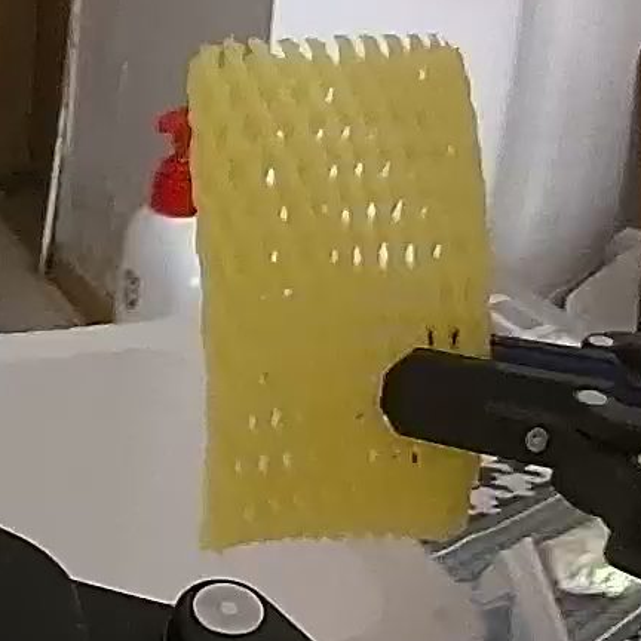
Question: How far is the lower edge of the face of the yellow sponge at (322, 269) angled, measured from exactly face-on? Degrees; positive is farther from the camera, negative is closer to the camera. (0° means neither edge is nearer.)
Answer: -5

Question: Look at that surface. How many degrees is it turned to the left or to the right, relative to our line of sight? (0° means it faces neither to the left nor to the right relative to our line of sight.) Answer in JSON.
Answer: {"direction": "right", "degrees": 11}

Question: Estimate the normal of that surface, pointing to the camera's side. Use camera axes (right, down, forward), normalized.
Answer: [0.19, -0.03, -0.98]

